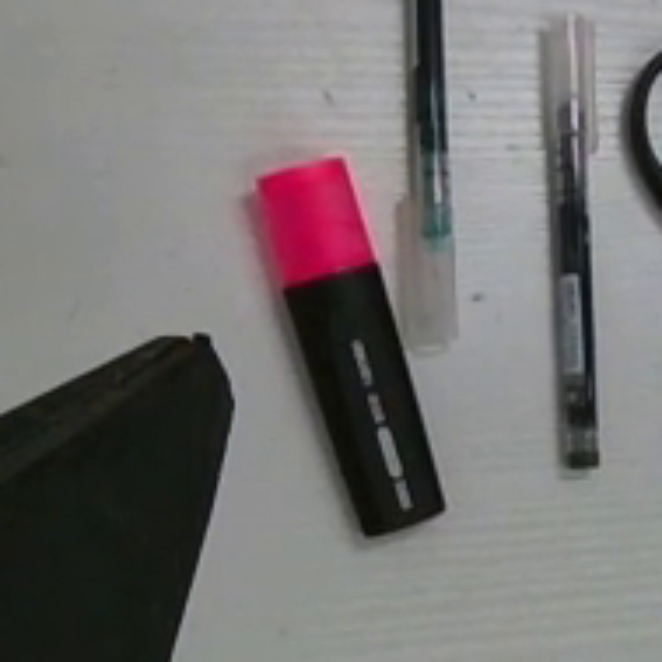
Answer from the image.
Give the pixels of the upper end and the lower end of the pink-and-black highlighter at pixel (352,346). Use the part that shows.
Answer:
(297,167) and (407,527)
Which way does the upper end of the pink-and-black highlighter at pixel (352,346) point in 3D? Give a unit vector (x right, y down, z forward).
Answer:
x=-0.29, y=-0.96, z=0.06
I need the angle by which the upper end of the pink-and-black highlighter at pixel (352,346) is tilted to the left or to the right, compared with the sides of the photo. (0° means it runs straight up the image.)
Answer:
17° left
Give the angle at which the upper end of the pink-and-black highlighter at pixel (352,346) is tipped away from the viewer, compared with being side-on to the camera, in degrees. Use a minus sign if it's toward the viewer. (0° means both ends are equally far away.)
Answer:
2
